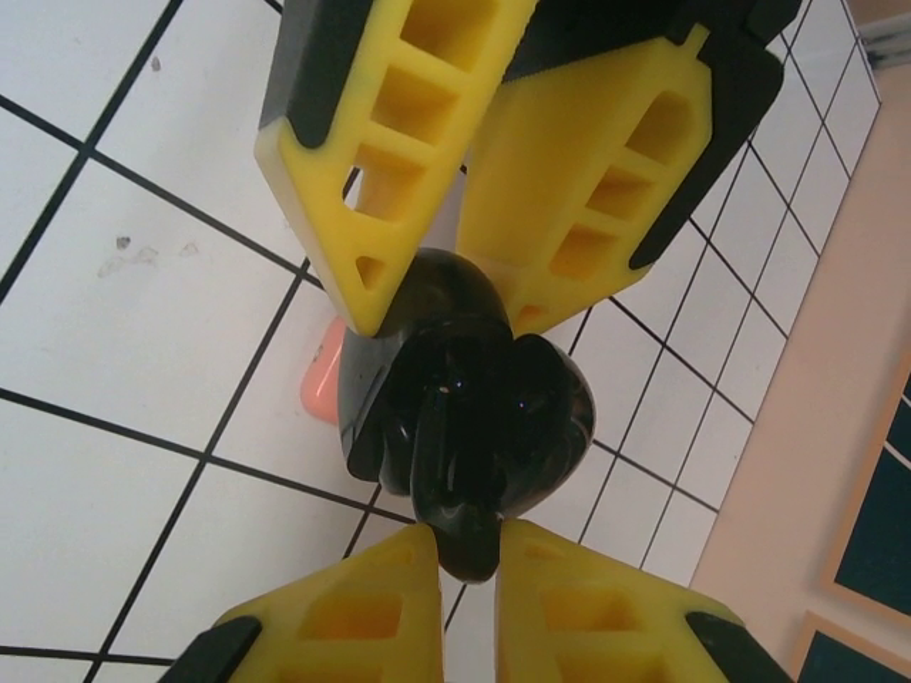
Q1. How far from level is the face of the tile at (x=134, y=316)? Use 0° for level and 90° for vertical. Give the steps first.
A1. Normal (right, down, forward): x=0.58, y=0.16, z=-0.80
Up: x=0.58, y=0.16, z=-0.80
Result: 0°

